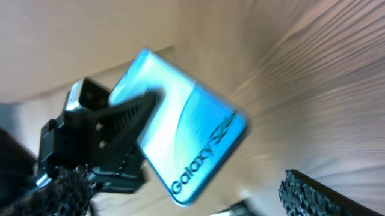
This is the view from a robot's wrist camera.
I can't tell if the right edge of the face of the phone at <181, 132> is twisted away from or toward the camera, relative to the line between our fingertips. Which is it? toward the camera
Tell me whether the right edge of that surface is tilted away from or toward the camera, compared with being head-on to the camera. toward the camera
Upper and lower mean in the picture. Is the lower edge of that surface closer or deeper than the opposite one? closer
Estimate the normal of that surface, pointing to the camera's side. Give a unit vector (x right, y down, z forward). (-0.55, -0.27, -0.79)
